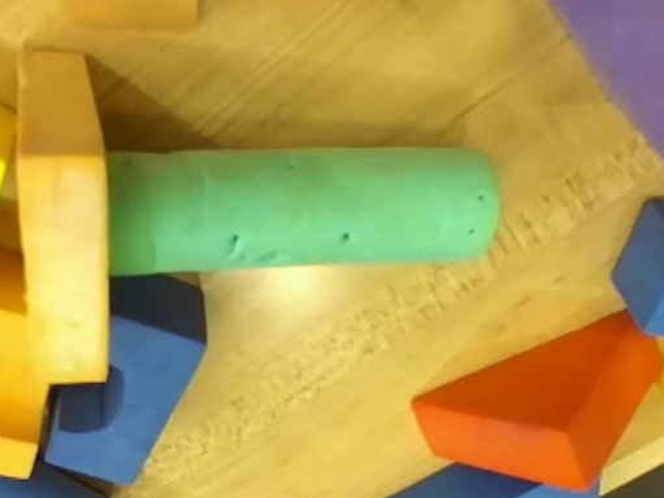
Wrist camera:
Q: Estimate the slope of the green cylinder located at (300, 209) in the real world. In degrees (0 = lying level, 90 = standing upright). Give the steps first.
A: Ends: right (498, 200); left (106, 218)
Axis, left to right (right, down, forward): [0.96, -0.04, 0.29]
Up: [0.14, 0.49, -0.86]
Result: 8°.
